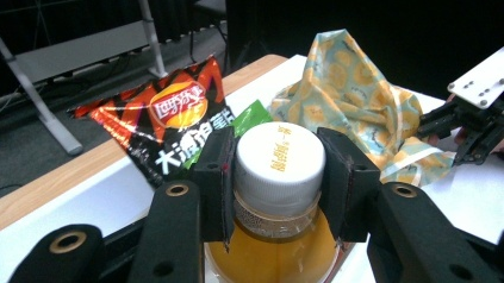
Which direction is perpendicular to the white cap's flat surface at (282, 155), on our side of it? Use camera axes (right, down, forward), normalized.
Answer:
(0.05, -0.73, -0.68)
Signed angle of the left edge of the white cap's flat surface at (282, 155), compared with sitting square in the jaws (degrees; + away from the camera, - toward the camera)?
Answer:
-3
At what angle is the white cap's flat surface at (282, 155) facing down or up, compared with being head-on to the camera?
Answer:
44 degrees up.
